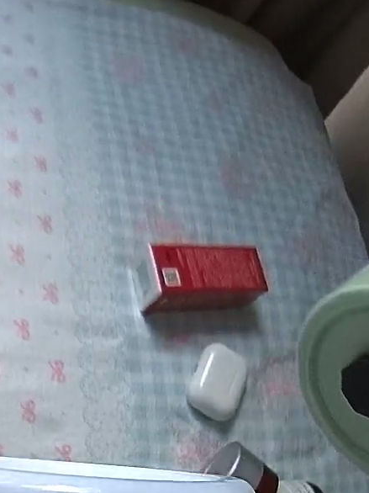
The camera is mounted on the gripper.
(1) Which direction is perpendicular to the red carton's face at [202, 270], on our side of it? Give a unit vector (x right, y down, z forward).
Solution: (0.46, -0.43, -0.78)
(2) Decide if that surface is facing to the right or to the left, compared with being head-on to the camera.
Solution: Right
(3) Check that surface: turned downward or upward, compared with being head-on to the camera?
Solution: Up
